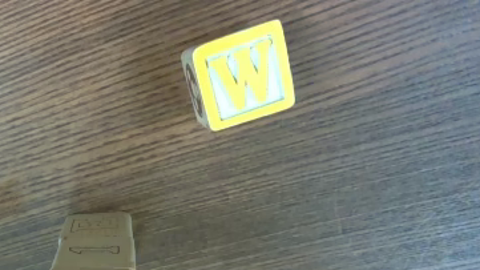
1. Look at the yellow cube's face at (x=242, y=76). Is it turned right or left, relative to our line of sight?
Right
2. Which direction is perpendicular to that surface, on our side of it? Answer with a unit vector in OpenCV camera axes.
x=0.24, y=0.16, z=-0.96
